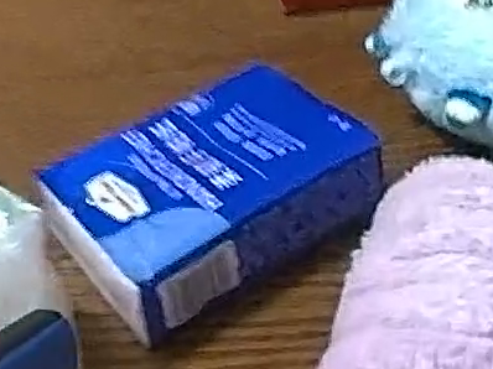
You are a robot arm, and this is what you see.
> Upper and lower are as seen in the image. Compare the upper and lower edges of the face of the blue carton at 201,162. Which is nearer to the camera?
Lower.
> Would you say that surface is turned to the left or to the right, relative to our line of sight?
Left.
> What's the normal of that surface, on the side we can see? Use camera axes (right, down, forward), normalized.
x=-0.13, y=-0.77, z=-0.63
